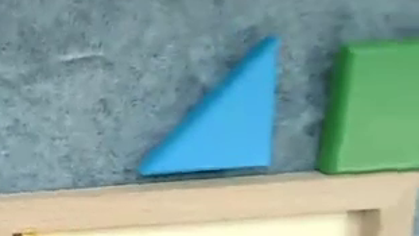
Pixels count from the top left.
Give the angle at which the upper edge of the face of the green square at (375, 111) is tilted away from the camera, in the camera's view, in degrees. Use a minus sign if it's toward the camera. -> -15
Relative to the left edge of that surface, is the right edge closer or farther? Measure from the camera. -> farther
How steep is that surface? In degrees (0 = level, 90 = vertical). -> 2°
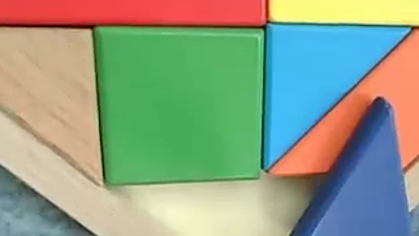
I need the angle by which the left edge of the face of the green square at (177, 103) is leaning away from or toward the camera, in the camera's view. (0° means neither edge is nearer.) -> 4° toward
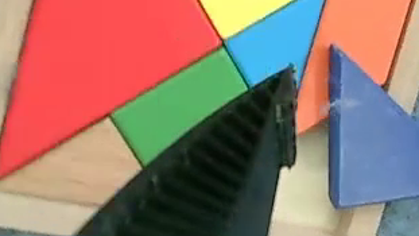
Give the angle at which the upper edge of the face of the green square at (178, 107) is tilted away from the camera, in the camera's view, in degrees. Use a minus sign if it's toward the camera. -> -18
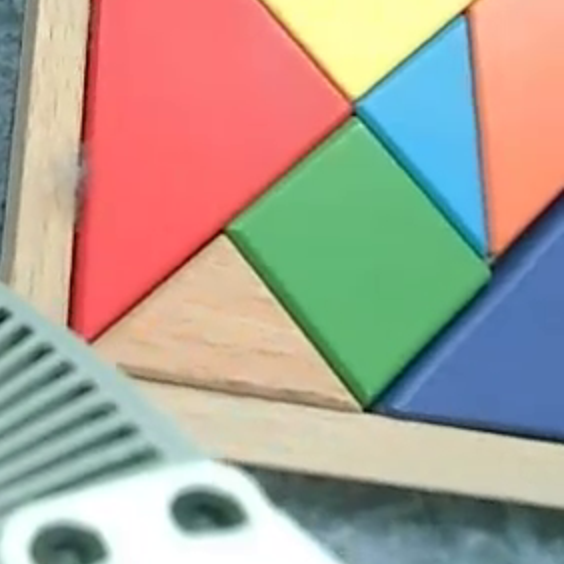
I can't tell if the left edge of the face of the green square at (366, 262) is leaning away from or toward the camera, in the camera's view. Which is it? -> toward
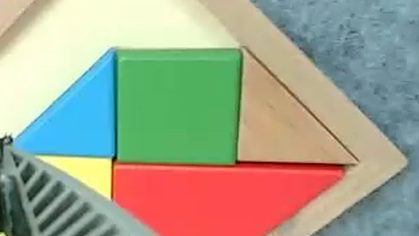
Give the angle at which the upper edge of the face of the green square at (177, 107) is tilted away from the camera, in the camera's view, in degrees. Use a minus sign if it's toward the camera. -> -20
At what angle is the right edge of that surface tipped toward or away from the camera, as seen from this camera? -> 6° away
